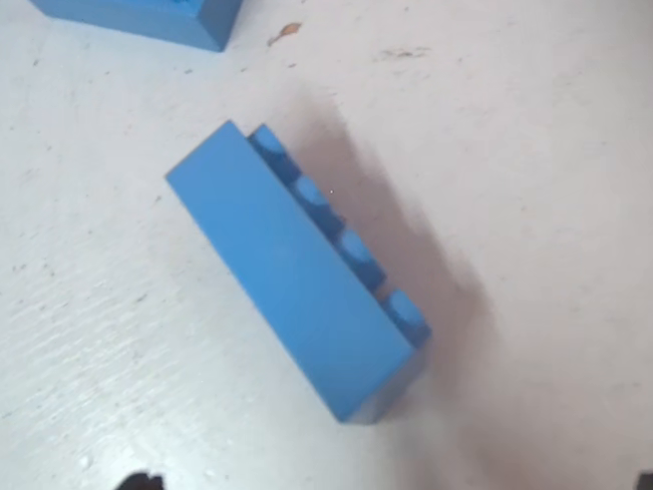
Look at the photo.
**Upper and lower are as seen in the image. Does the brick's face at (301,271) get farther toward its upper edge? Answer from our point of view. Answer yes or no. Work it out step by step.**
Normal (right, down, forward): [-0.22, -0.23, -0.95]
Result: Yes

